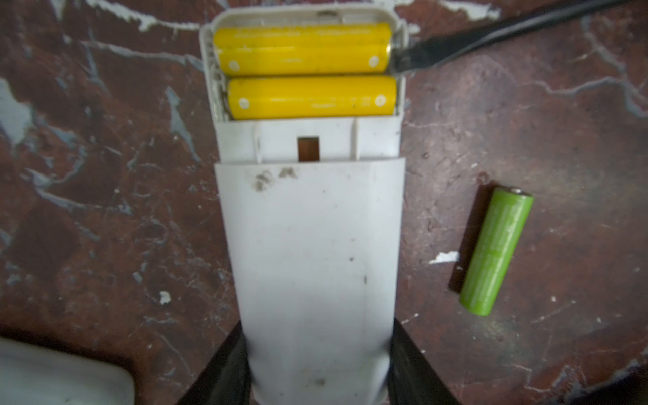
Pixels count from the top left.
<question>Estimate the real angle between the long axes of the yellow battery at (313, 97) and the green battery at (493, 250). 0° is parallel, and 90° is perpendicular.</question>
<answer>82 deg</answer>
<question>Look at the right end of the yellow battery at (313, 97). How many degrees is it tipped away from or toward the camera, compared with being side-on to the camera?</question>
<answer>Toward the camera by 3 deg</answer>
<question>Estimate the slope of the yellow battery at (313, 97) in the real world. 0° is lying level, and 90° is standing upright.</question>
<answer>0 deg</answer>
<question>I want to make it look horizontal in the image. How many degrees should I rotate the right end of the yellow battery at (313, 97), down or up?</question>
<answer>Turn it down by 3 deg</answer>
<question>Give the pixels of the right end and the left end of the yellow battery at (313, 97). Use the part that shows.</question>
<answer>(396, 93) and (228, 101)</answer>
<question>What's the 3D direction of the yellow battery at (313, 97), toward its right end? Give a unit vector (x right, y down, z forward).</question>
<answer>x=1.00, y=-0.03, z=-0.01</answer>
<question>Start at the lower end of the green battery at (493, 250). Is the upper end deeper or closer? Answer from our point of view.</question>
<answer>Closer</answer>
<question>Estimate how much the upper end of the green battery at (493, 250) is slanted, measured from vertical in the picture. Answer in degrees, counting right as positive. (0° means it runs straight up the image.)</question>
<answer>19</answer>
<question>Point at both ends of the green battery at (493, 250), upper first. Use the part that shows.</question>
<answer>(515, 187) and (472, 312)</answer>
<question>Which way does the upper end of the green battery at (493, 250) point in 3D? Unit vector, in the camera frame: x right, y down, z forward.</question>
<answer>x=0.10, y=-0.95, z=-0.30</answer>
